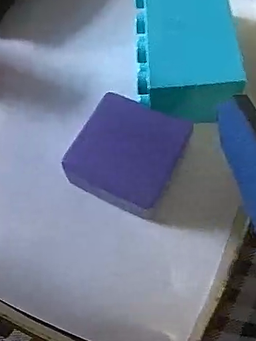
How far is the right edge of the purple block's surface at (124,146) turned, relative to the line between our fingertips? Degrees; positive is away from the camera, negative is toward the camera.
-7
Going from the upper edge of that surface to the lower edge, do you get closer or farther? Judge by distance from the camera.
closer
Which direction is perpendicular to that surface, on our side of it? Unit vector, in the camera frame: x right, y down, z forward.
[-0.07, -0.34, -0.94]
